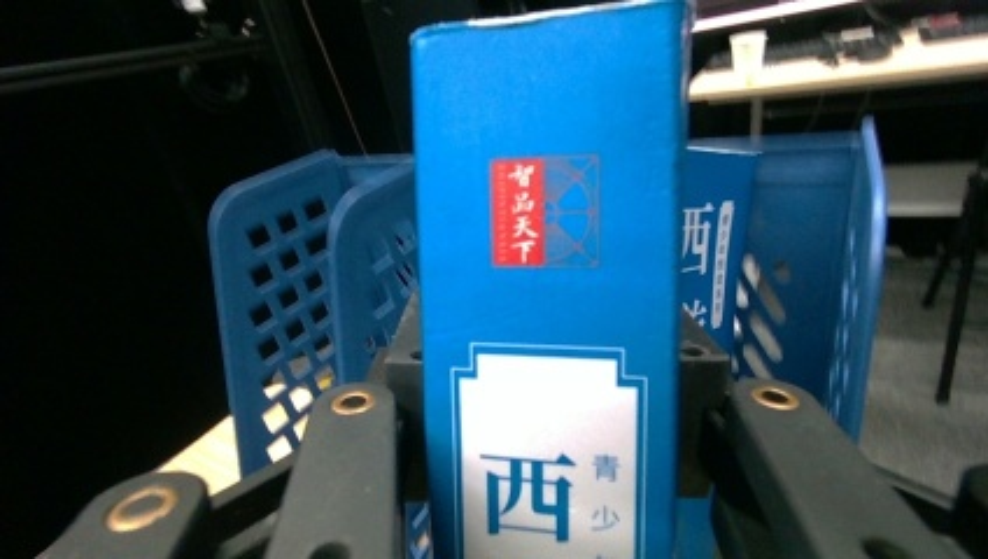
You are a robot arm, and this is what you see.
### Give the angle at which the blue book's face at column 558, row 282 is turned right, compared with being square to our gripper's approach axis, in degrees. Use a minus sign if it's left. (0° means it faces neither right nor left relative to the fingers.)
-11

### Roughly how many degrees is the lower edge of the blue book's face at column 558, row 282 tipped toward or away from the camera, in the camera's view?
8° away

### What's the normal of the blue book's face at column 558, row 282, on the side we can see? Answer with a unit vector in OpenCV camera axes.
x=-0.18, y=0.13, z=-0.98

